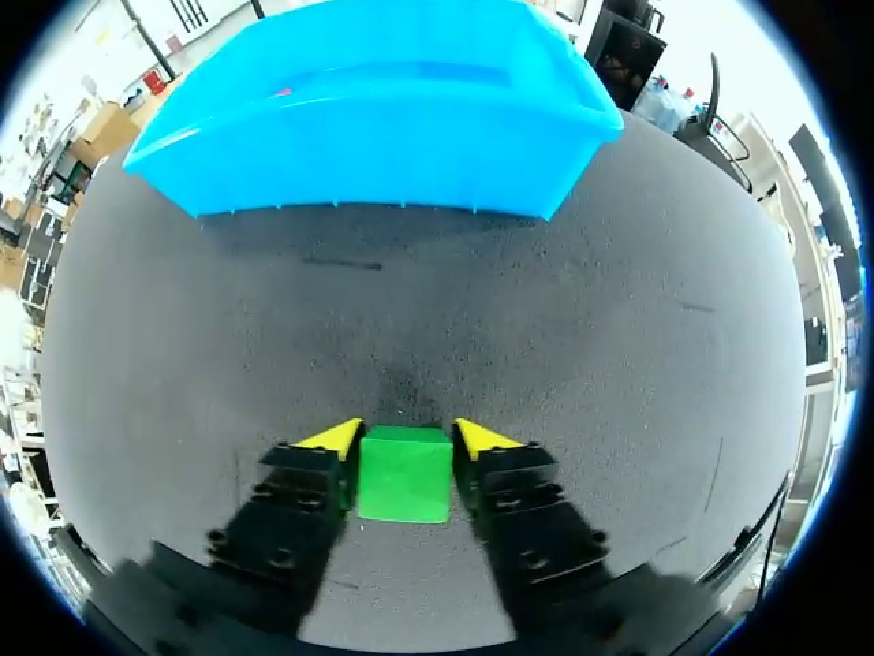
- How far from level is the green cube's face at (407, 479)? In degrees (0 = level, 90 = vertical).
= 3°
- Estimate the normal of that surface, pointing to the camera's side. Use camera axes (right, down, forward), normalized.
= (0.07, -0.15, -0.99)
